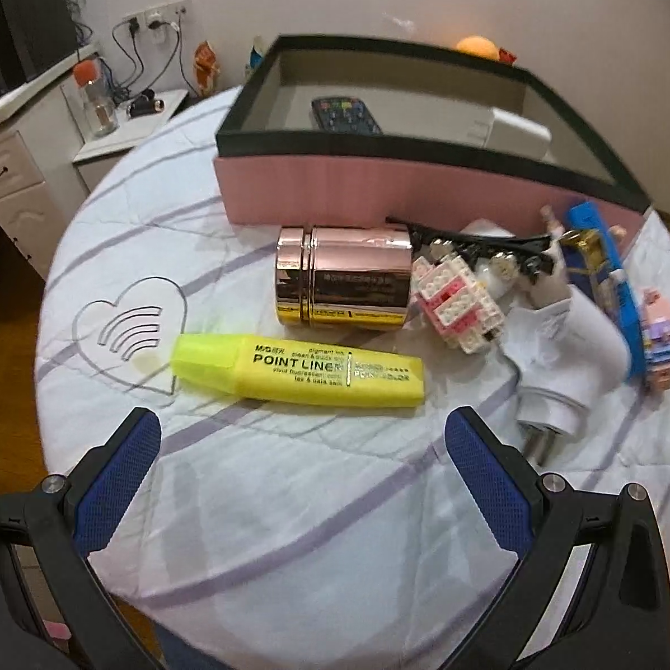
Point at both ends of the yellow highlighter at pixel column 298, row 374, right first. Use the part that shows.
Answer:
column 426, row 388 and column 171, row 355
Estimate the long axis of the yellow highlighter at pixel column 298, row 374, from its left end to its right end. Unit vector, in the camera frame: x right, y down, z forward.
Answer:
[0.99, 0.12, 0.04]
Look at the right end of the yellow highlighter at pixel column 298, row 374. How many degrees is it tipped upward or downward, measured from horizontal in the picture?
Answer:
7 degrees down
